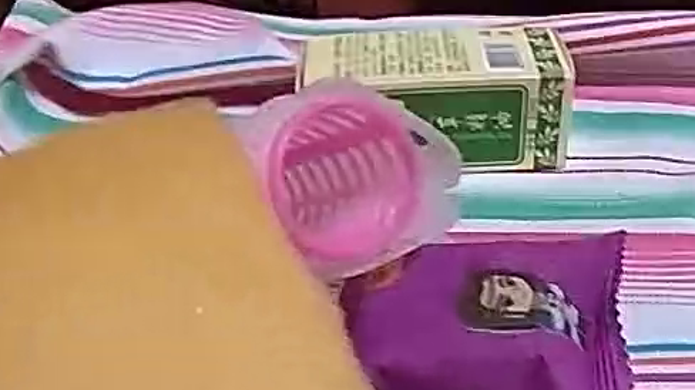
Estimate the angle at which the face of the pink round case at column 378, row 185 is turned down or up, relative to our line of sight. Up by 18 deg
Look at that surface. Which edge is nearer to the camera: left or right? The left edge
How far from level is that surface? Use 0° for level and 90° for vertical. 53 deg
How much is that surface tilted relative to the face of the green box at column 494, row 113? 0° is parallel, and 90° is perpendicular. 57 deg
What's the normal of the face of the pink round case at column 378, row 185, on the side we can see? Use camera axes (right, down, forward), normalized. [0.55, -0.25, -0.80]
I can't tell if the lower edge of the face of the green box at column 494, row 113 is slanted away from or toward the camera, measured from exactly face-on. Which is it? Away from the camera
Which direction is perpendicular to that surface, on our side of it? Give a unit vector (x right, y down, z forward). [0.01, 0.54, -0.84]
